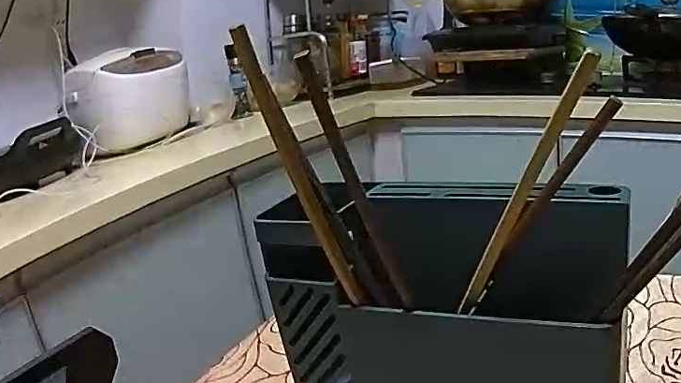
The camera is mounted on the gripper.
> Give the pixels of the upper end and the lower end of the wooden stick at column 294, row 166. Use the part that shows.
column 237, row 25 and column 361, row 304
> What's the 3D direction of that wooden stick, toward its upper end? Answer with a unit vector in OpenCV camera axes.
[-0.36, -0.81, -0.47]
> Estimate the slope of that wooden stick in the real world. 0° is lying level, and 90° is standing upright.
70 degrees
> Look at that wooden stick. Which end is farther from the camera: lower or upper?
lower
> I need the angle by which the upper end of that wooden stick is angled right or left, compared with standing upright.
15 degrees left
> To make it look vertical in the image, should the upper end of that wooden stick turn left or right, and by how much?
turn it 24 degrees right
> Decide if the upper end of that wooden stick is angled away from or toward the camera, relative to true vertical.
toward
